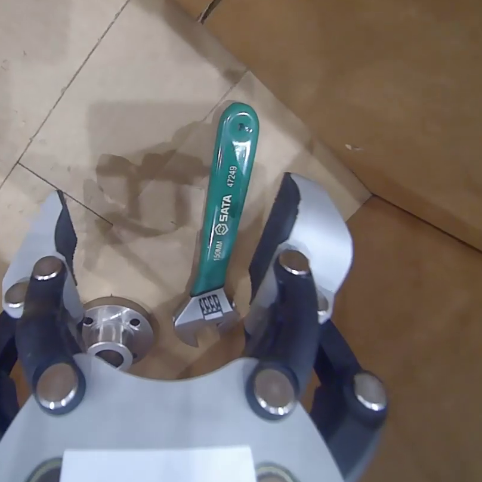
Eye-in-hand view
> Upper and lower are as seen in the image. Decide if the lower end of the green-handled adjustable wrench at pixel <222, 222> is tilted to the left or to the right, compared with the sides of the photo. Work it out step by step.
Ends: lower <200, 348>; upper <240, 103>
Result: Left
